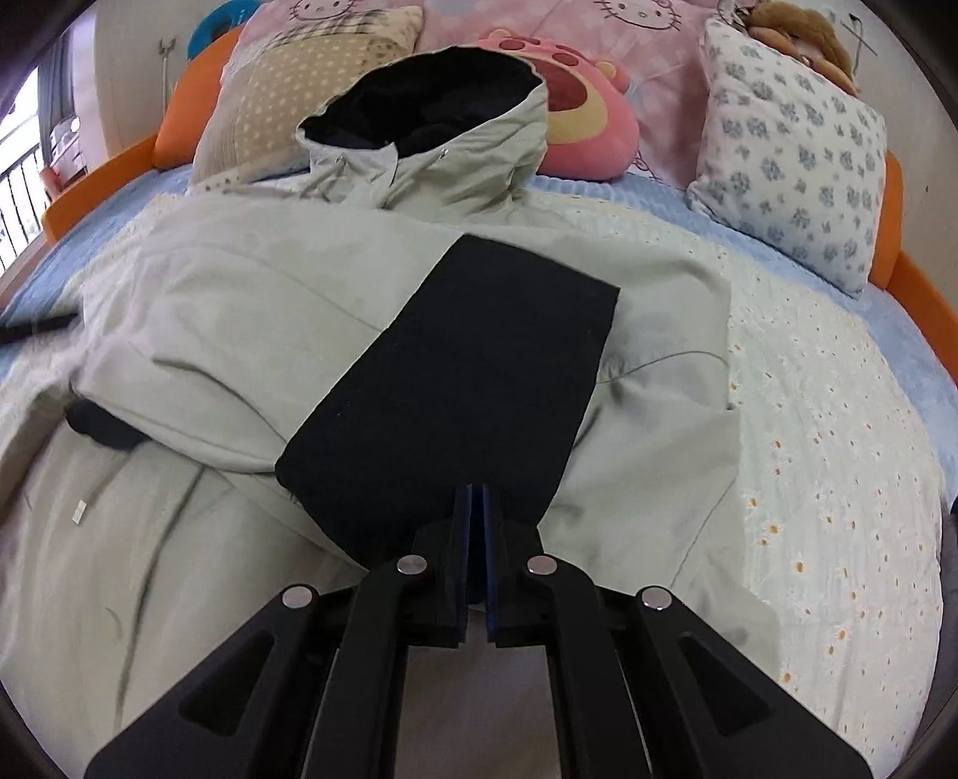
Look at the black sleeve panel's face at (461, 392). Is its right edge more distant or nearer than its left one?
more distant

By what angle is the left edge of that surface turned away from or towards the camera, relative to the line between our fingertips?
towards by 9°

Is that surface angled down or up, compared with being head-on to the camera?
up

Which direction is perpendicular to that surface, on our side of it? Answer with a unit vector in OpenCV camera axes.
[0.16, -0.57, -0.81]

